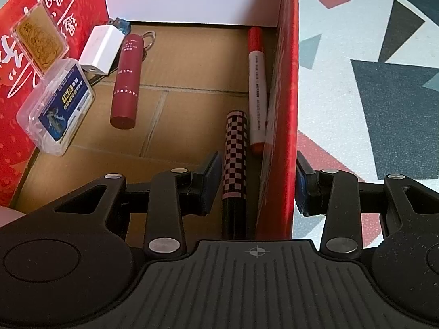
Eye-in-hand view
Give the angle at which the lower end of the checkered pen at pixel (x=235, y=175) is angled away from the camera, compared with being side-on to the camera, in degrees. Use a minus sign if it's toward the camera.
-31

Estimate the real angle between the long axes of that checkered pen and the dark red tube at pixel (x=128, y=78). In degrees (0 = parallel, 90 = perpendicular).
10 deg

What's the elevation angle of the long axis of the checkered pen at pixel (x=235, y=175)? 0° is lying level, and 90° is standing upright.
4 deg

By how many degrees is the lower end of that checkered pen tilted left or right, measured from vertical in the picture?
1 deg left

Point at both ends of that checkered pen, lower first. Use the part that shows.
(x=233, y=239) and (x=236, y=110)

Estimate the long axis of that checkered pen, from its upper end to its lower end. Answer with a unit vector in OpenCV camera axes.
[-0.06, 0.85, -0.52]

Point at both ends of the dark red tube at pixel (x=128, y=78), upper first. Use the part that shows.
(x=139, y=27) and (x=120, y=129)

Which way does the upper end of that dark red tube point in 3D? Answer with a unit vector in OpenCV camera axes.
[-0.06, -0.91, 0.42]

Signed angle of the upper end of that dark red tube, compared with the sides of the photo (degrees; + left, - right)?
-10

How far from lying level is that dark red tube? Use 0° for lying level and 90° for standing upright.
3 deg

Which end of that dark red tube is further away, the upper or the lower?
Upper

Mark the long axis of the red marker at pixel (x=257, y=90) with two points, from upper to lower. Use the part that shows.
(x=255, y=26) and (x=259, y=154)

